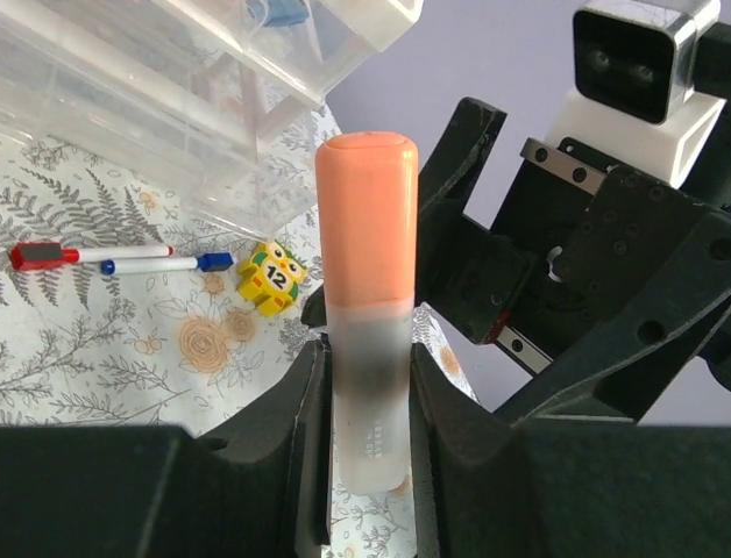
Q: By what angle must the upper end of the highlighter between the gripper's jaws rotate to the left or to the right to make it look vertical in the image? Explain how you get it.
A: Ends: upper x=370, y=131; lower x=370, y=493
Result: 0°
